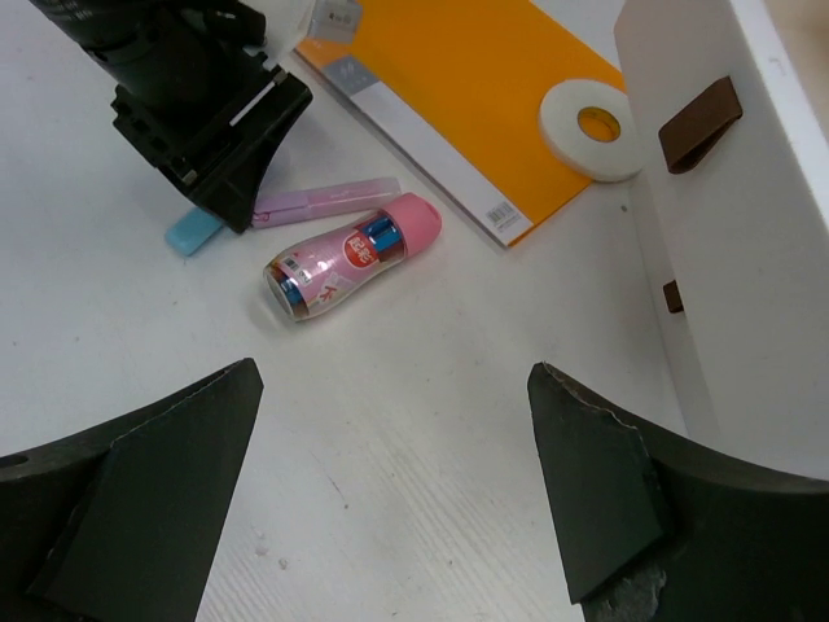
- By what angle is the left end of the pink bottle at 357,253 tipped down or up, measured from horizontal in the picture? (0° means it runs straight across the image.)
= 30 degrees down
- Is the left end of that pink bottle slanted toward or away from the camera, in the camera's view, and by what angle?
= 21 degrees toward
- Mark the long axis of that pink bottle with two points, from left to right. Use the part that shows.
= 277,299 and 436,208
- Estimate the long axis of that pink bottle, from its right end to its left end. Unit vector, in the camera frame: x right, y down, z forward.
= x=-0.77, y=0.50, z=-0.39
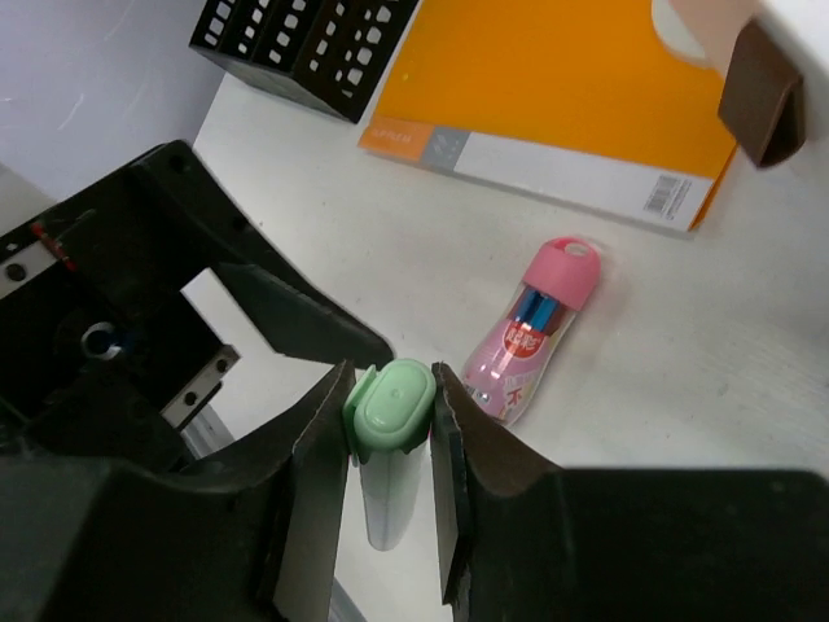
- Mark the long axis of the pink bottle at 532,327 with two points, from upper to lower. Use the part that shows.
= 584,242 and 481,410
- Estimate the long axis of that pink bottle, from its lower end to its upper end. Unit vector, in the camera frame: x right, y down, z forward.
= x=0.50, y=-0.86, z=-0.09
